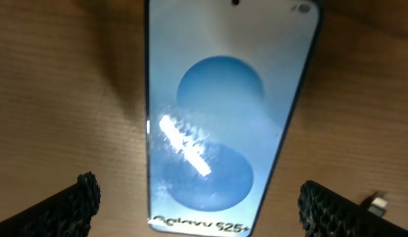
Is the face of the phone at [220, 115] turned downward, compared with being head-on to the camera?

Yep

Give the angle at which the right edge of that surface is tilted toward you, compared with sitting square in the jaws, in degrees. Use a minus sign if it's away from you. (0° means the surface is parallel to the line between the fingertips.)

2

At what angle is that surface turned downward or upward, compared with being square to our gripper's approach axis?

Down by 1°

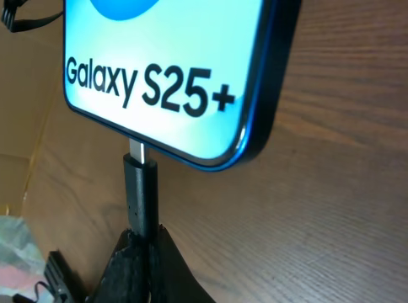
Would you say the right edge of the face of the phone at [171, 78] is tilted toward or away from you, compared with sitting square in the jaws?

Toward

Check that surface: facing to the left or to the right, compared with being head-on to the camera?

Left

